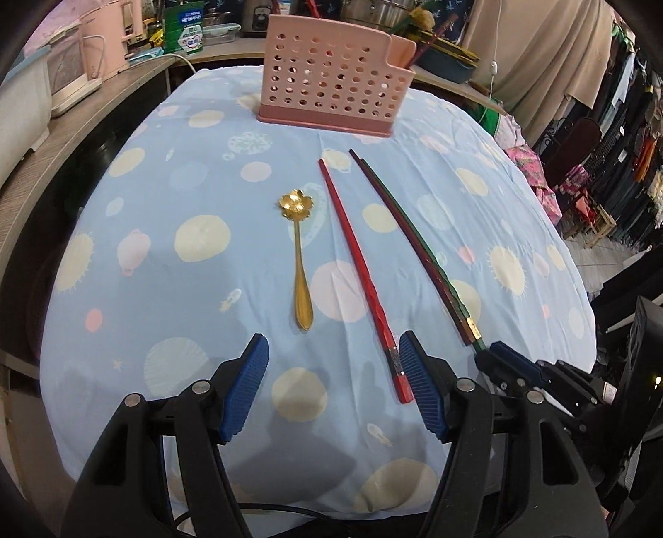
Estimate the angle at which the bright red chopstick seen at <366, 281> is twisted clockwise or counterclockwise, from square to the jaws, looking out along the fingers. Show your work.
Ends: upper <320, 159>; lower <407, 403>
Axis, lower to upper (right, down, forward): (-0.26, -0.85, 0.45)
Fingers: (-0.01, -0.27, 0.96)
Result: CCW by 20°
